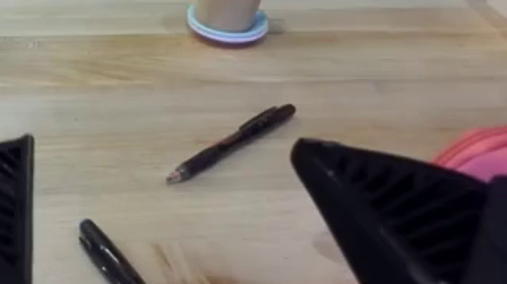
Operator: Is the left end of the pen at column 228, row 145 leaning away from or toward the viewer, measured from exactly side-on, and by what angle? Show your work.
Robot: Ends: left column 168, row 182; right column 292, row 105
Axis, right to left (right, down, forward): (-0.57, 0.40, -0.71)
Result: 44° toward.
